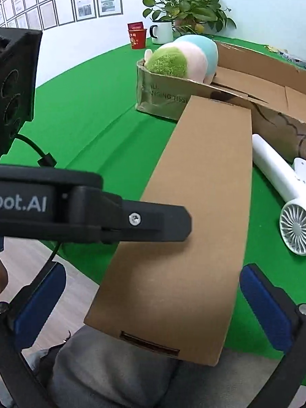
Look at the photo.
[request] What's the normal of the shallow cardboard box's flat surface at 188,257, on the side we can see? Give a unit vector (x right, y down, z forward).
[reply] [-0.05, -0.57, -0.82]
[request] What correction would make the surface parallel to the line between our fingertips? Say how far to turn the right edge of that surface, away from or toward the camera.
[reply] turn it away from the camera by 3°
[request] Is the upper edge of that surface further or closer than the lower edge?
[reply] further
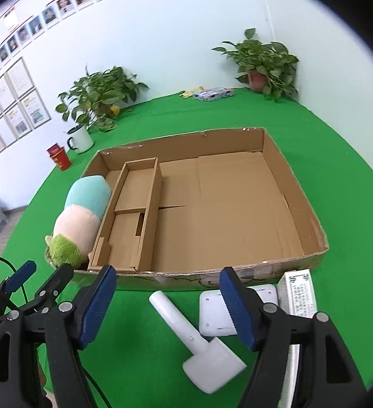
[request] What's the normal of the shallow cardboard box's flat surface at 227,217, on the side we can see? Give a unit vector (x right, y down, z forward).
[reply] [-0.18, -0.67, -0.72]
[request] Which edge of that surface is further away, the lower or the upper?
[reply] the upper edge
